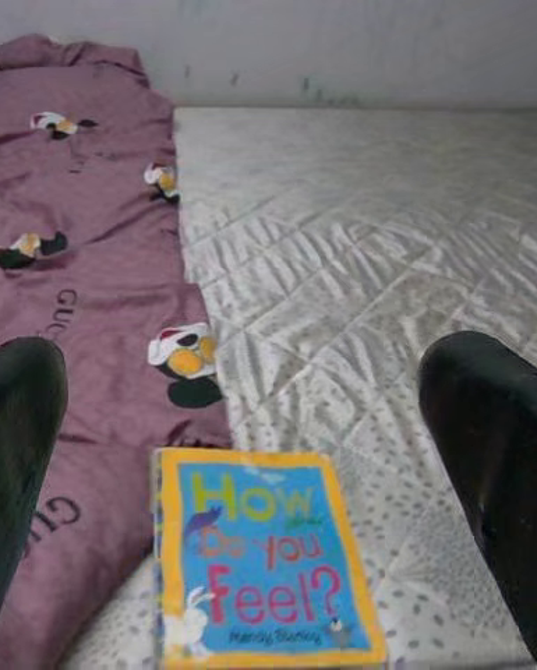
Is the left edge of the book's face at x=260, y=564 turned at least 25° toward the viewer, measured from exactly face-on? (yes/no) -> No.
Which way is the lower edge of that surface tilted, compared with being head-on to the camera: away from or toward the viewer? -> Toward.
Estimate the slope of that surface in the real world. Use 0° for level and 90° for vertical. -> 4°.
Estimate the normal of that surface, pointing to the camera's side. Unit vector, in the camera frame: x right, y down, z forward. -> x=0.20, y=-0.77, z=-0.60
